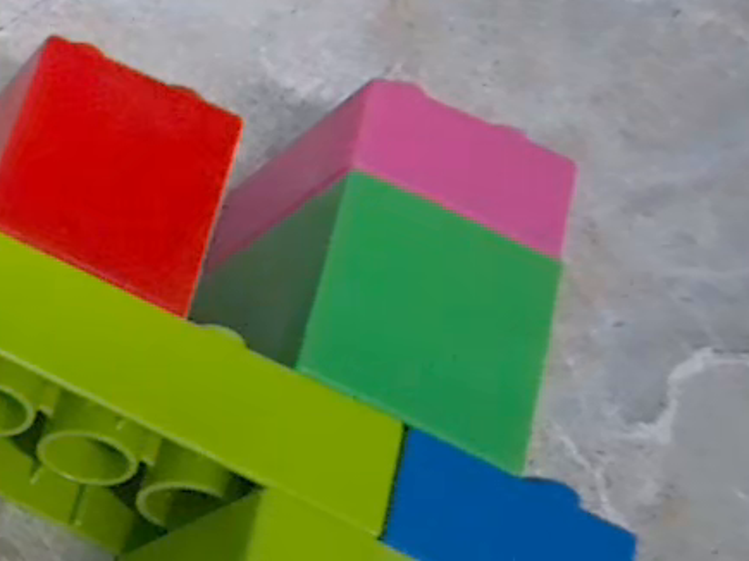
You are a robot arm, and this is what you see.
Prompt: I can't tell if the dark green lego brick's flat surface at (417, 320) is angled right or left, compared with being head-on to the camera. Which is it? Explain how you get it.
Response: Normal (right, down, forward): (0.62, -0.50, -0.61)
Result: right

